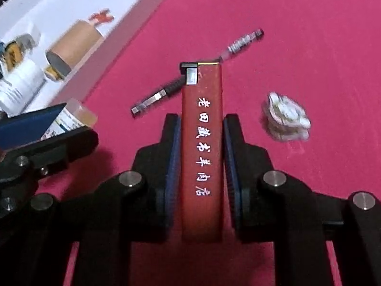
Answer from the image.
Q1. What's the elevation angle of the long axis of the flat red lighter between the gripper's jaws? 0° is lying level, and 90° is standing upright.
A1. 25 deg.

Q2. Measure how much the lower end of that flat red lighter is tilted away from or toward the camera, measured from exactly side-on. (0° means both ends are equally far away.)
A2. 3 deg toward.

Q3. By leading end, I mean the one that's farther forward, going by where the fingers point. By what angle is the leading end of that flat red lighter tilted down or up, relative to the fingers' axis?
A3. 51 deg up.

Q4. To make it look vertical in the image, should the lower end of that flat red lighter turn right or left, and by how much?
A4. 0 deg.

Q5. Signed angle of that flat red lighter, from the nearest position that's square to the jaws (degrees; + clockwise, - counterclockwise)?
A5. 0

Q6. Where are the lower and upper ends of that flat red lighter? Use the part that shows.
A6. (202, 242) and (203, 60)

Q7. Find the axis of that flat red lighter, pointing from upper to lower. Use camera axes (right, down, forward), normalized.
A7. (-0.01, 1.00, -0.08)

